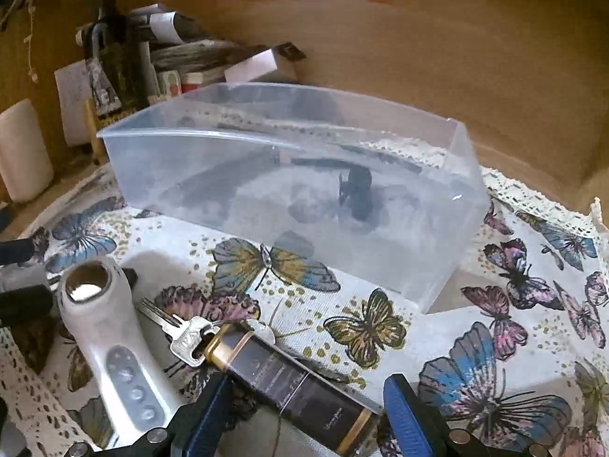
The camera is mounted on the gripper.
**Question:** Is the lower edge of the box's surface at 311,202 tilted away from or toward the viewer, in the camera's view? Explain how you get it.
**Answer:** Normal (right, down, forward): x=-0.41, y=0.59, z=-0.70
Result: away

